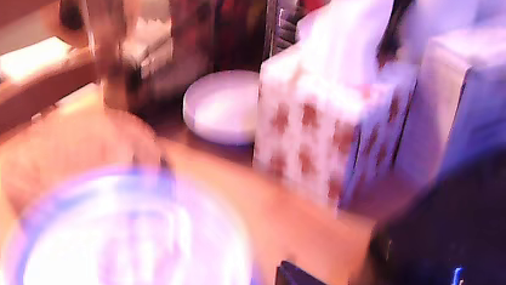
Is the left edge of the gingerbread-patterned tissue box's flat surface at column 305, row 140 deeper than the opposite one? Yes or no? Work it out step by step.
Normal (right, down, forward): x=-0.66, y=0.46, z=-0.60
Result: yes

